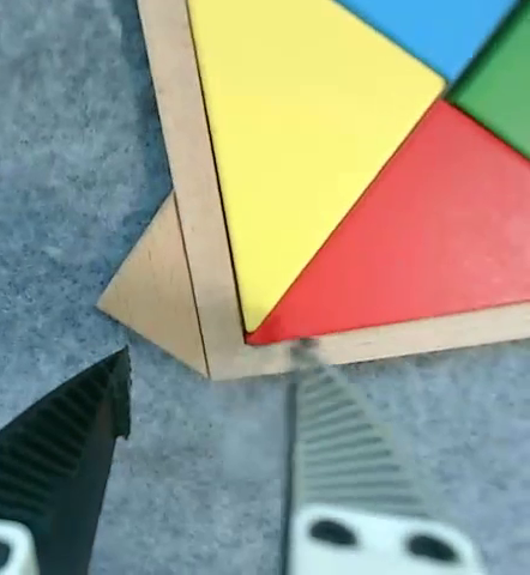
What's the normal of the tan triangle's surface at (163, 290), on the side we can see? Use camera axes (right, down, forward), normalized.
(0.09, 0.34, -0.94)
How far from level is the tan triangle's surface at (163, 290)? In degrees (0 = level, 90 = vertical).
4°
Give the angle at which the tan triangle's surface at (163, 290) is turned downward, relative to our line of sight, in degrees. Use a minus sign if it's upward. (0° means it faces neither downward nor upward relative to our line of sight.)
20
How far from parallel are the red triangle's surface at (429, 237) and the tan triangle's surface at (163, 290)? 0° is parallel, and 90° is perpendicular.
2°
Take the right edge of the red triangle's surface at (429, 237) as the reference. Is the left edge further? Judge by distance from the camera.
no
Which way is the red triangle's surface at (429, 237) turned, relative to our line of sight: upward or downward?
down
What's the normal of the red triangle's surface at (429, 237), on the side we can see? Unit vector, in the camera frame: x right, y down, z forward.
(0.11, 0.31, -0.95)
